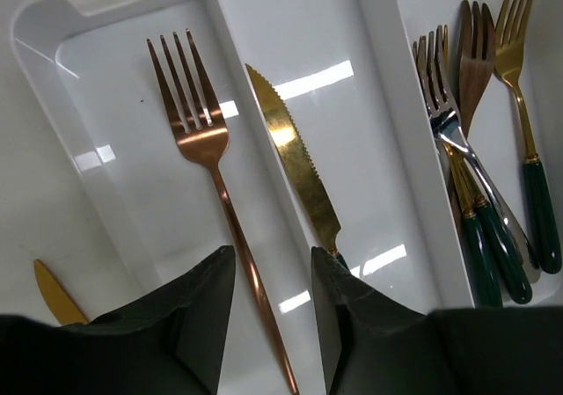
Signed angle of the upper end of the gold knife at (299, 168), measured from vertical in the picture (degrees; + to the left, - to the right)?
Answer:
24
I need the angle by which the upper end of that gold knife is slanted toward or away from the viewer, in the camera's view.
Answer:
Toward the viewer by 8 deg.
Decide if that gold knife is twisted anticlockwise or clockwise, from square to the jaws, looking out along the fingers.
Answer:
Anticlockwise.
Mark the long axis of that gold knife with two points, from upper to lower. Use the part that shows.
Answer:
(252, 61) and (344, 269)
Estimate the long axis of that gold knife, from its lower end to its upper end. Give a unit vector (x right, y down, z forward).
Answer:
x=-0.42, y=-0.89, z=-0.18
